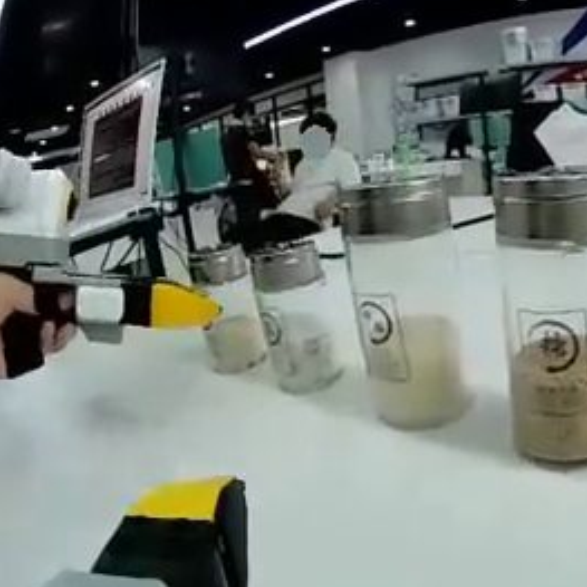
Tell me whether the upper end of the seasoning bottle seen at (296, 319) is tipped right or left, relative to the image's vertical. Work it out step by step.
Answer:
Ends: upper (284, 245); lower (310, 391)
Result: Left.
